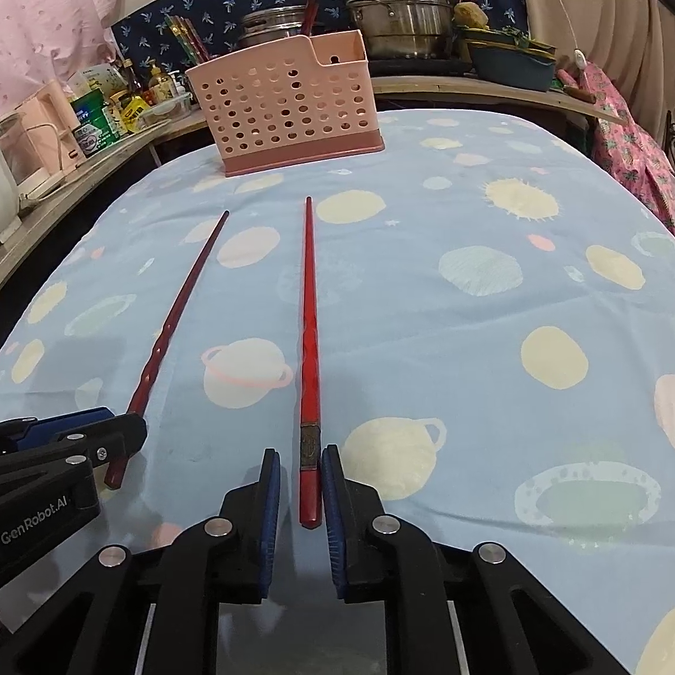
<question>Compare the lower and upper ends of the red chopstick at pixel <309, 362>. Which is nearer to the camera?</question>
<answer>The lower end.</answer>
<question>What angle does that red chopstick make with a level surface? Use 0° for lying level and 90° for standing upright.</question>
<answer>2 degrees.</answer>
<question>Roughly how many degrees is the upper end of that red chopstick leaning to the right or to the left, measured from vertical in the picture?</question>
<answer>0 degrees.</answer>
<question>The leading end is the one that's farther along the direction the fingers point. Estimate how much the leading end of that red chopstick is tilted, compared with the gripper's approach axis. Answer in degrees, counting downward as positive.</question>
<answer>-37</answer>
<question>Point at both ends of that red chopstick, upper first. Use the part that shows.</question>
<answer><308, 197> and <309, 528></answer>
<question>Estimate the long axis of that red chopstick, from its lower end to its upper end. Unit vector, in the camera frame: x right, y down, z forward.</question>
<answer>[-0.06, -0.72, 0.69]</answer>
